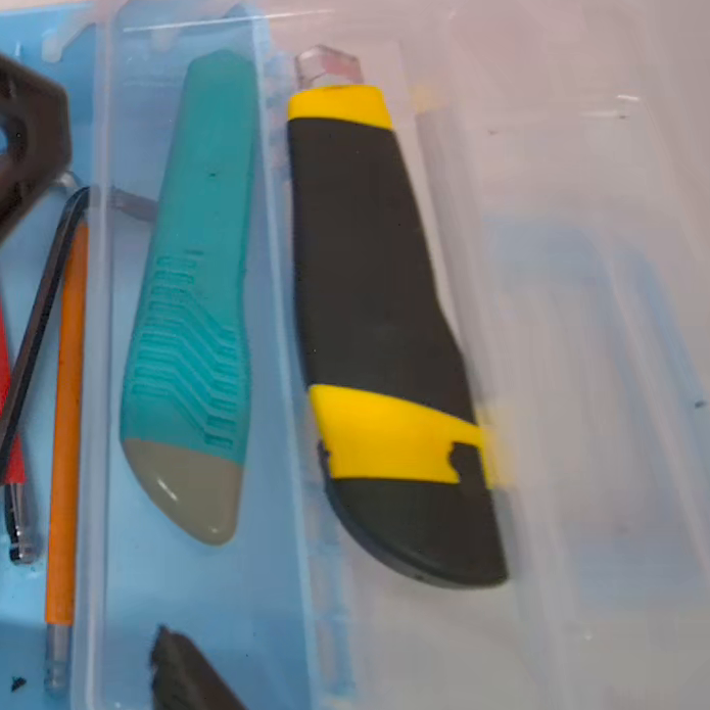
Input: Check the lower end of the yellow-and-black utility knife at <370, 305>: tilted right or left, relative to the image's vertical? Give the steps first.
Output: Ends: lower <426, 586>; upper <319, 47>
Result: right
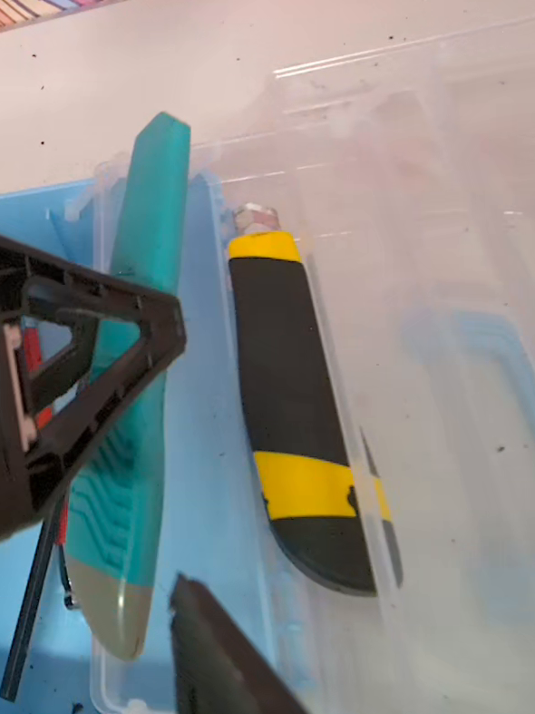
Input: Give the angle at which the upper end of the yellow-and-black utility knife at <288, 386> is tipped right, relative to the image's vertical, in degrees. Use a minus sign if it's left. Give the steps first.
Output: Ends: upper <252, 203>; lower <330, 595>
Result: -11
